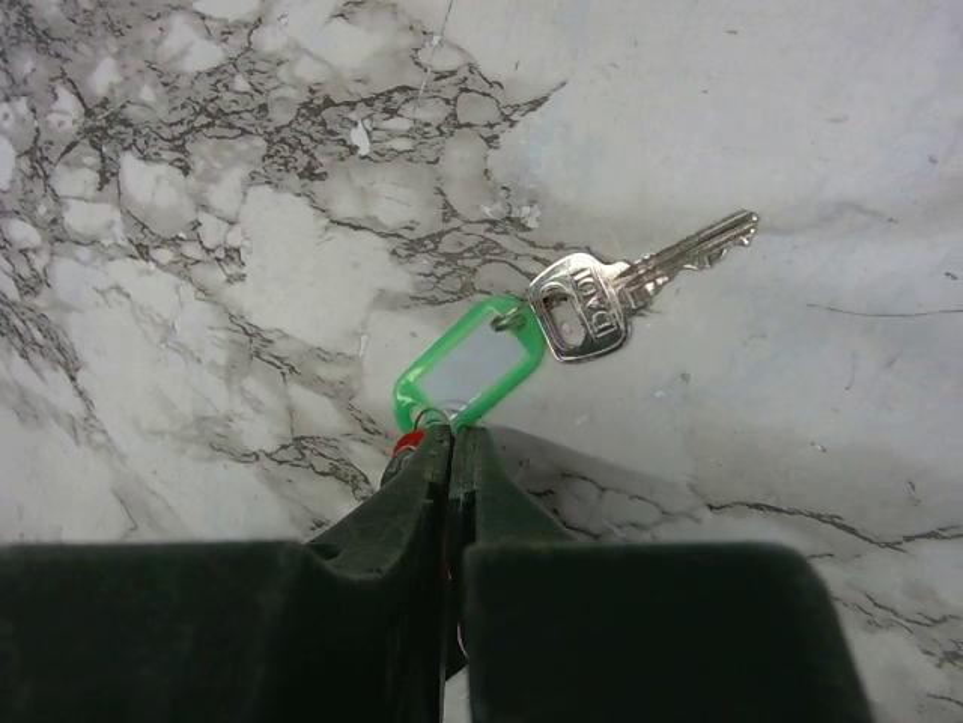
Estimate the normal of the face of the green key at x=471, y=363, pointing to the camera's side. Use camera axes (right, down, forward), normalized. (-0.39, 0.09, -0.91)
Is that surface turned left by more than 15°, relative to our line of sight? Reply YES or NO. YES
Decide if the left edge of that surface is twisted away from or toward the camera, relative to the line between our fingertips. away
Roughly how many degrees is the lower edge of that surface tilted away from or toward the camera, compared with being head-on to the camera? away by 6°
